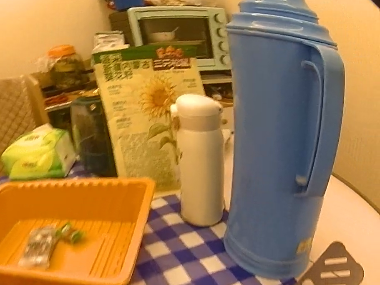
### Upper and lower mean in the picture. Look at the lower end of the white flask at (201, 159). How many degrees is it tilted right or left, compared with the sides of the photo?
2 degrees right

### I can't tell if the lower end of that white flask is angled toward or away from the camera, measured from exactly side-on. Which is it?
Away from the camera

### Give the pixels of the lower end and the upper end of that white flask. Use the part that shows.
(201, 226) and (196, 94)

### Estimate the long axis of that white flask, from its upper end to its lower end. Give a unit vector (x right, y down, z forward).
x=0.03, y=0.95, z=0.33

